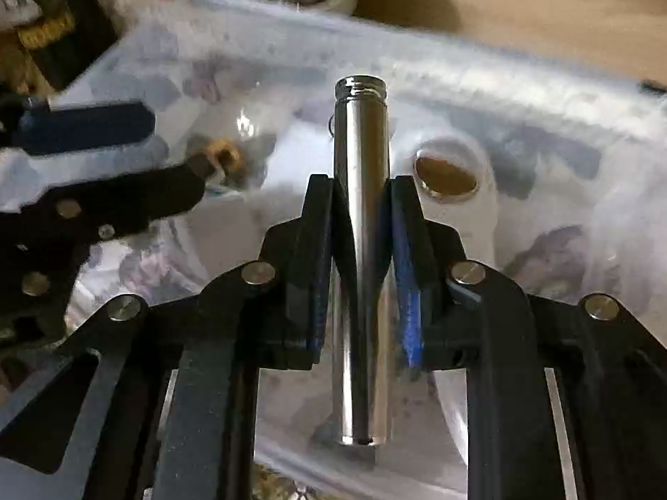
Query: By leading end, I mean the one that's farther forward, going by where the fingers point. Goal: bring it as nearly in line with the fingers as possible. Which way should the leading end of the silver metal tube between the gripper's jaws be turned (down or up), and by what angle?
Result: turn it down by 49°
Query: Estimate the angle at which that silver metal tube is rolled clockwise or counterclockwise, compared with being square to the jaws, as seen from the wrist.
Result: 0°
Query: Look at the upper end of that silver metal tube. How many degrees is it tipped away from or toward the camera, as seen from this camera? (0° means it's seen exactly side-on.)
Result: away from the camera by 3°
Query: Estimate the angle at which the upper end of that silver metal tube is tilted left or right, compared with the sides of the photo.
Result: 0°
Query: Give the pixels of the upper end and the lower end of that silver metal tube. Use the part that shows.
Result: x=363, y=75 and x=363, y=445
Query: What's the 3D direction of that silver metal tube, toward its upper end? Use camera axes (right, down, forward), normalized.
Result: [0.02, -1.00, 0.08]
